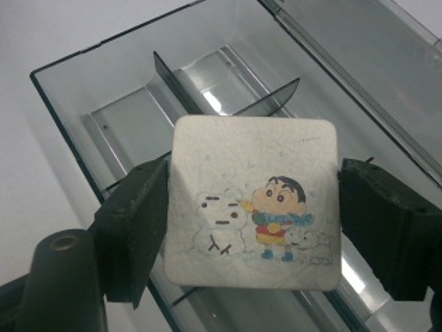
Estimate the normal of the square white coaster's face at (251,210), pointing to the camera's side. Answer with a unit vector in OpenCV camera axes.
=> (-0.07, -0.25, -0.97)
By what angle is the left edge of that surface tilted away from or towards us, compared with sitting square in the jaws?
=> 3 deg away
